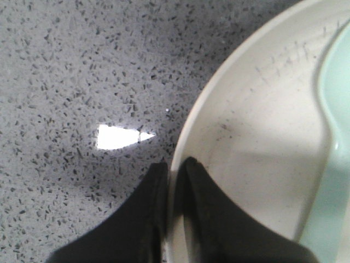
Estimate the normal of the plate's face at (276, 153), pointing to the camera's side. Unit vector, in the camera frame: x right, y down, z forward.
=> x=-0.02, y=0.20, z=-0.98
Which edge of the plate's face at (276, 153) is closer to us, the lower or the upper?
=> upper
